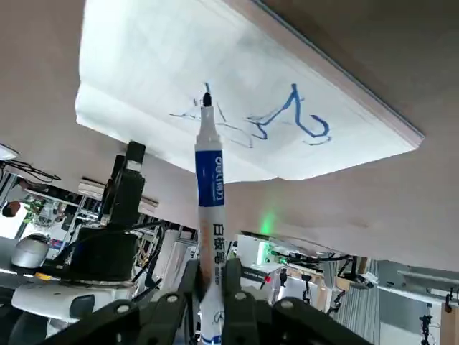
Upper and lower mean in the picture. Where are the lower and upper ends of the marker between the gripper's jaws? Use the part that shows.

(215, 344) and (207, 92)

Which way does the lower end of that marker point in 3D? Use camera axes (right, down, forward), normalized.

(0.03, 1.00, 0.04)

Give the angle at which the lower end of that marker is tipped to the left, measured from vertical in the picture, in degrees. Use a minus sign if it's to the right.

-2

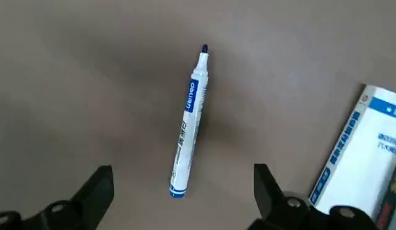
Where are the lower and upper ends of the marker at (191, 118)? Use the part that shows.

(175, 197) and (206, 44)

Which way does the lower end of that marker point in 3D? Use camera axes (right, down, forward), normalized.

(-0.19, 0.95, 0.25)

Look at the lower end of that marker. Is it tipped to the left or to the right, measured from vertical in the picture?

To the left.

